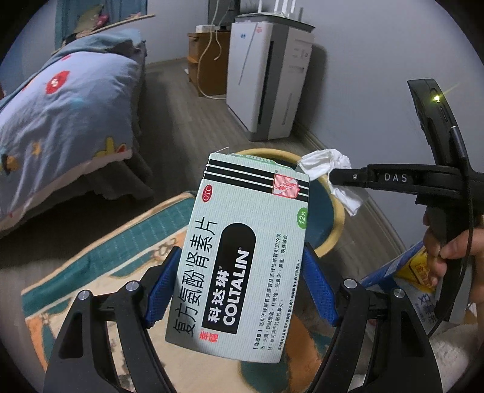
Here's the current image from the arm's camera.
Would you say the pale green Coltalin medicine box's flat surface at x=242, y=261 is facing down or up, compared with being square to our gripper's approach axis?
Up
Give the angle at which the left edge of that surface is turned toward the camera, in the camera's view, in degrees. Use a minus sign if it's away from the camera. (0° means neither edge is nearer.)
5
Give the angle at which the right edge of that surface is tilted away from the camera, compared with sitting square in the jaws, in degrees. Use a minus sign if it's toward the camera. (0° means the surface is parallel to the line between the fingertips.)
4
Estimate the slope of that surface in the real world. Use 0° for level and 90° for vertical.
18°
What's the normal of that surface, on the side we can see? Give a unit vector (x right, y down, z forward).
x=0.08, y=-0.34, z=-0.94
